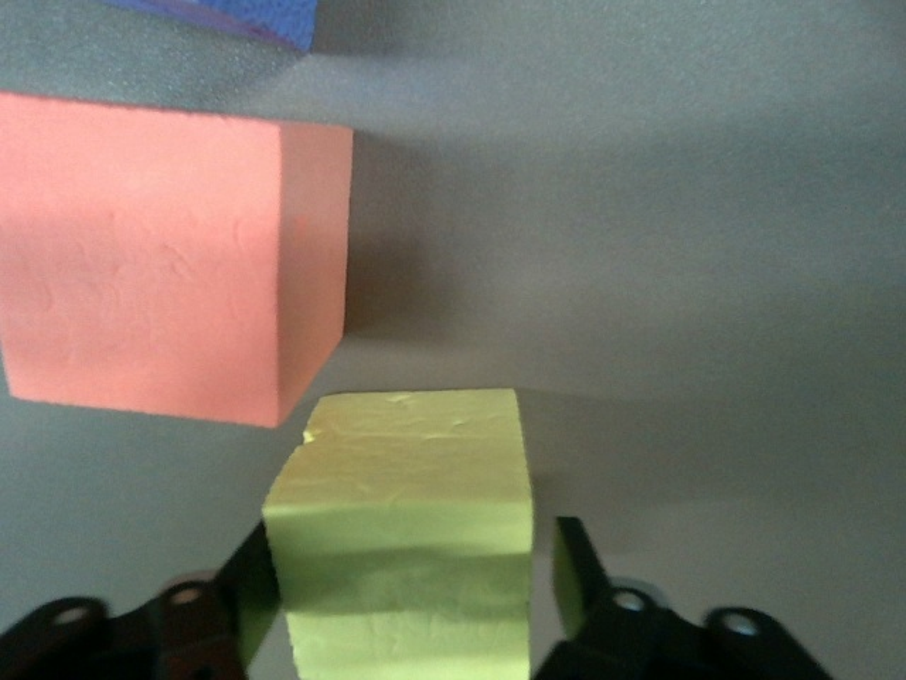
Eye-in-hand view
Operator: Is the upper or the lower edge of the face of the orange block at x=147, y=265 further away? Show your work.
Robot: Normal (right, down, forward): x=-0.05, y=0.34, z=-0.94
Result: Lower.
